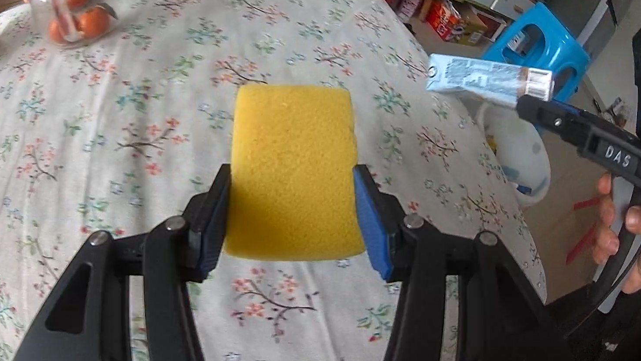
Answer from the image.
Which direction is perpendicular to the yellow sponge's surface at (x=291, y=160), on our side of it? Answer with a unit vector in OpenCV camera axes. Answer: [0.20, -0.25, -0.95]
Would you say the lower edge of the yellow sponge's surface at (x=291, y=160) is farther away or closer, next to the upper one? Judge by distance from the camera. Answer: Closer
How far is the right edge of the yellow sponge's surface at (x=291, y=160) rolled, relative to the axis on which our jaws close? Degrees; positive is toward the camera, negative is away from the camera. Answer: -5
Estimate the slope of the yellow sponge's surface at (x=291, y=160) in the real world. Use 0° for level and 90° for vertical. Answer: 9°
